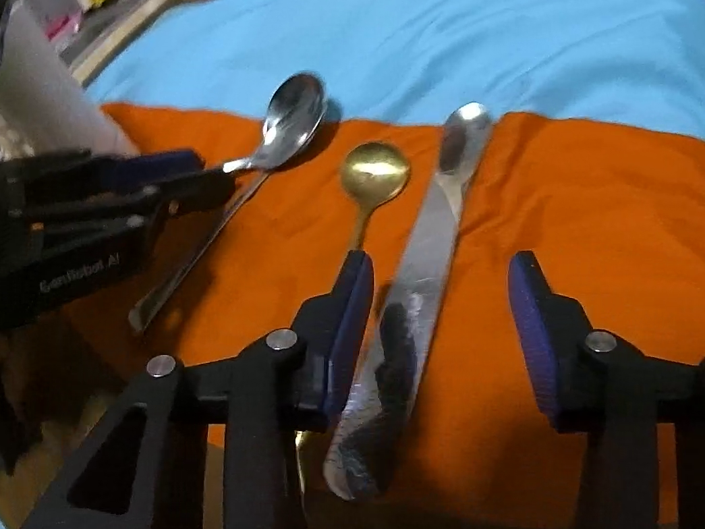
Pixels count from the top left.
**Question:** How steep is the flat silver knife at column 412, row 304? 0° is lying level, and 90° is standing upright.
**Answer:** 0°.

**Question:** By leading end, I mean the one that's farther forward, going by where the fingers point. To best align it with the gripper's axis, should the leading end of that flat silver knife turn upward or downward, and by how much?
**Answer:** Turn it down by 35°.

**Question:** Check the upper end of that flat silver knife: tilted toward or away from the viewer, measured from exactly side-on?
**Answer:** Away.

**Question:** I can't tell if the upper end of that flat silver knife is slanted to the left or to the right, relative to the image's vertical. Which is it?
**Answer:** Right.

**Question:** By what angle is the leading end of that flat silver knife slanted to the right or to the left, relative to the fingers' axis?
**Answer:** Right by 18°.

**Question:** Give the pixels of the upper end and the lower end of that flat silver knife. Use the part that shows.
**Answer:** column 475, row 102 and column 346, row 500

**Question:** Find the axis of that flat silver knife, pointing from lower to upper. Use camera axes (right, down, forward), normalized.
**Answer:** [0.36, -0.87, 0.34]

